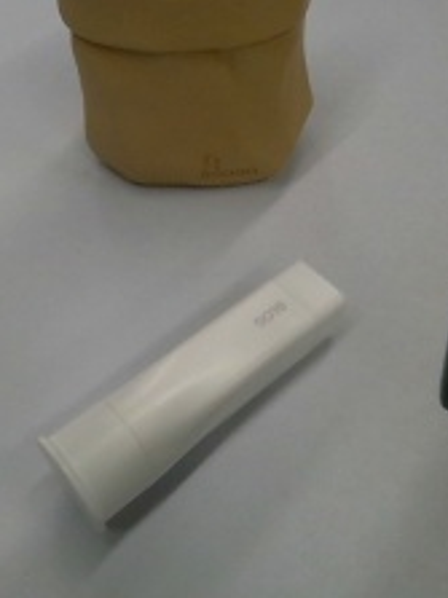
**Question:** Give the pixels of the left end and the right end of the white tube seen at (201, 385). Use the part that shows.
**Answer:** (69, 487) and (331, 284)

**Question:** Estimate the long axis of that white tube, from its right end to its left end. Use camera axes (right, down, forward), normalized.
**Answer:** x=-0.71, y=0.52, z=-0.47

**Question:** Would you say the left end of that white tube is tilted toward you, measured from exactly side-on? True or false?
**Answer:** True

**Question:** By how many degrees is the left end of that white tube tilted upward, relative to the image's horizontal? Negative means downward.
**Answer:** -38

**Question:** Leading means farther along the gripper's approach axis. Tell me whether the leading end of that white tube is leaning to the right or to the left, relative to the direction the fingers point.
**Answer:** Right

